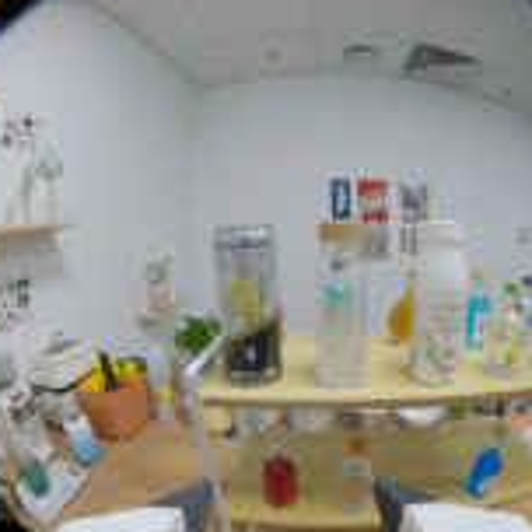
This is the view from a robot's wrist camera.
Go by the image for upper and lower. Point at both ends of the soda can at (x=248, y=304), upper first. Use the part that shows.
(x=244, y=224) and (x=253, y=384)

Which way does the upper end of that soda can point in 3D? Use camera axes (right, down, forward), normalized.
(-0.04, -1.00, -0.05)

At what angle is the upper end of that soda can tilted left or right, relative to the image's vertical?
left by 3°

